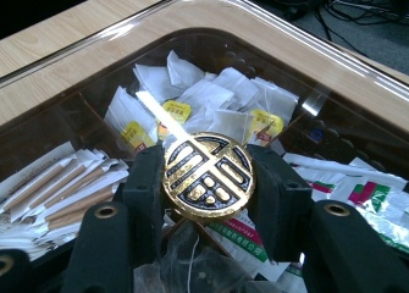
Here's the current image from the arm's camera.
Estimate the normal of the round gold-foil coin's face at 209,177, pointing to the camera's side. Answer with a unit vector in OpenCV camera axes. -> [-0.01, -0.58, -0.81]
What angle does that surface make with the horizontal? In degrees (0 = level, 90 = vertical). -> 2 deg.
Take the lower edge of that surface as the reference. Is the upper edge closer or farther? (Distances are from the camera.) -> Farther.
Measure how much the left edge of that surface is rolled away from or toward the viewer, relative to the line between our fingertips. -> 5 deg away from the viewer.
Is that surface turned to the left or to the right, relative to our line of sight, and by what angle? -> 0 deg.
